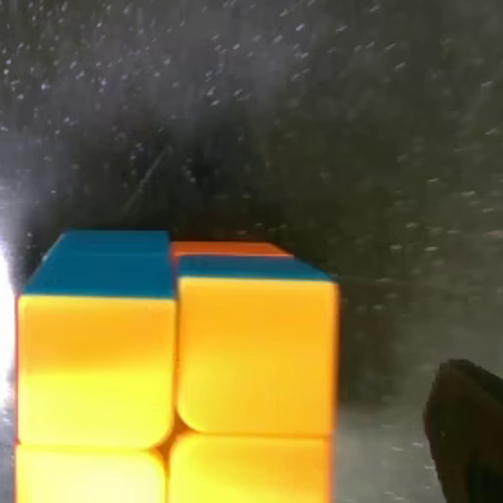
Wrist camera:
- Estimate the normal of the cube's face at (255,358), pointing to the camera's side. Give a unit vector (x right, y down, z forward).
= [0.15, 0.12, -0.98]
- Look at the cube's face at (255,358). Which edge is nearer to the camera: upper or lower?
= Upper.
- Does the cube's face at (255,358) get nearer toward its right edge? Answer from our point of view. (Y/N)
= N
